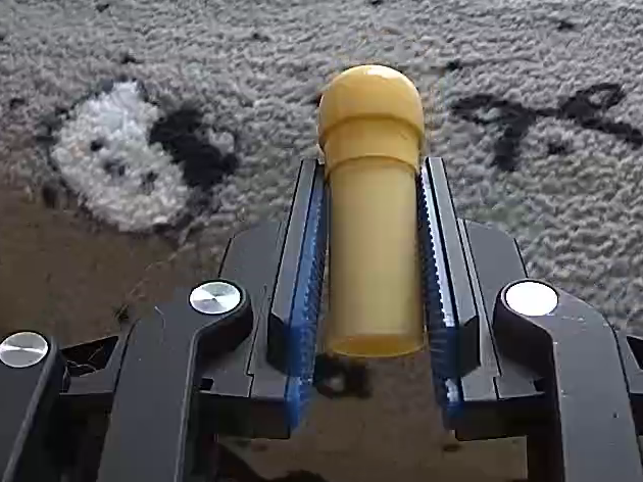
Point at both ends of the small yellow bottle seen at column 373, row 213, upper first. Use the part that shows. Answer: column 369, row 65 and column 377, row 360
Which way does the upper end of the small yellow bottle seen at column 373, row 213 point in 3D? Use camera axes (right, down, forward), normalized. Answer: [0.02, -0.91, 0.41]
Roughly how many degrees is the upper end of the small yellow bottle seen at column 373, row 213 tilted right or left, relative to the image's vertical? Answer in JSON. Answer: {"direction": "left", "degrees": 2}
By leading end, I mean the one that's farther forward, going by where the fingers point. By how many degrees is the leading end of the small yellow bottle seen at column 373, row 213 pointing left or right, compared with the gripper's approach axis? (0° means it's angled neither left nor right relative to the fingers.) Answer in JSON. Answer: {"direction": "left", "degrees": 1}
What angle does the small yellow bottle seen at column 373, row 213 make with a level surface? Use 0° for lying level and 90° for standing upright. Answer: 4 deg
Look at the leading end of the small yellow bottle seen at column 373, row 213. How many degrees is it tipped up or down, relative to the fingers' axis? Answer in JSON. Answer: {"direction": "up", "degrees": 31}
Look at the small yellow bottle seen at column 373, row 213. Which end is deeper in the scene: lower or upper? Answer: upper
